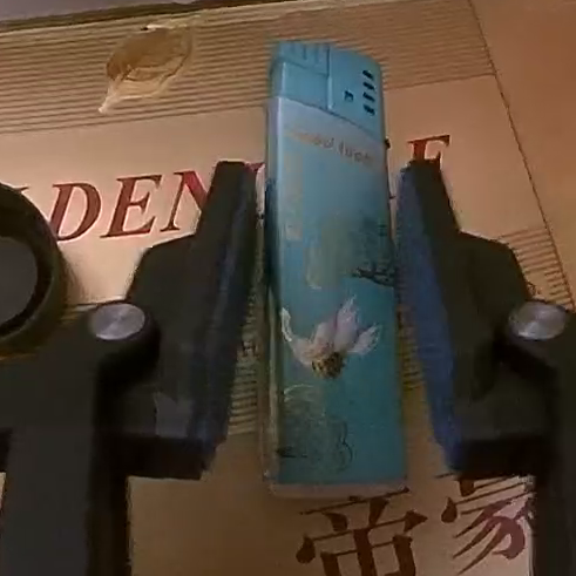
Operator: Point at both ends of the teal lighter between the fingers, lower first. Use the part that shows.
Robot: (x=333, y=495) and (x=330, y=39)
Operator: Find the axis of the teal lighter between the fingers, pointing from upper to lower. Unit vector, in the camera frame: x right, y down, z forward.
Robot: [-0.02, 0.97, -0.25]
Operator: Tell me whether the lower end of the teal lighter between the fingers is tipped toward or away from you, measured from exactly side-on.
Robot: toward
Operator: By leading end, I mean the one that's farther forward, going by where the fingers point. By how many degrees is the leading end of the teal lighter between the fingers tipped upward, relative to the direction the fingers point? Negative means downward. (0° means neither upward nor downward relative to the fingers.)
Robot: 37
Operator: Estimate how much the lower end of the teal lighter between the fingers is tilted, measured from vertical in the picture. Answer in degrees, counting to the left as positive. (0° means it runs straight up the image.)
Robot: 0
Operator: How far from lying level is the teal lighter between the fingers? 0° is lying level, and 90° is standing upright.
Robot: 4°
